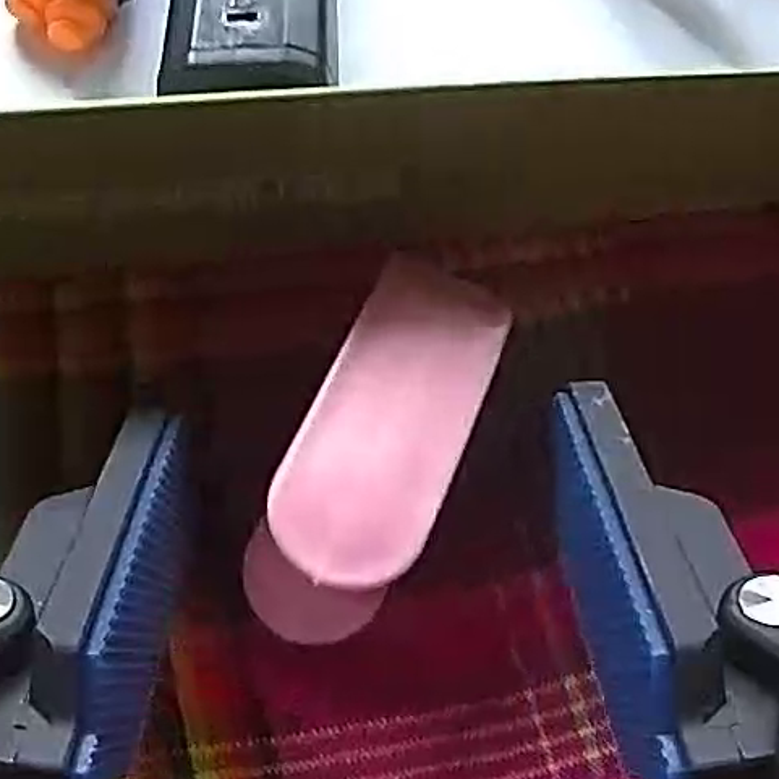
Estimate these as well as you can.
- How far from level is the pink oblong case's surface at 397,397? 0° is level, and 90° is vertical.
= 5 deg
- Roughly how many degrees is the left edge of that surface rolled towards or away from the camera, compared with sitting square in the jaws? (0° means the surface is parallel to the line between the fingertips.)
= Towards by 10 deg
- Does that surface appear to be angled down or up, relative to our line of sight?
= Up
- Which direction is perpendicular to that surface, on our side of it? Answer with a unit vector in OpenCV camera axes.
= [0.20, -0.50, -0.84]
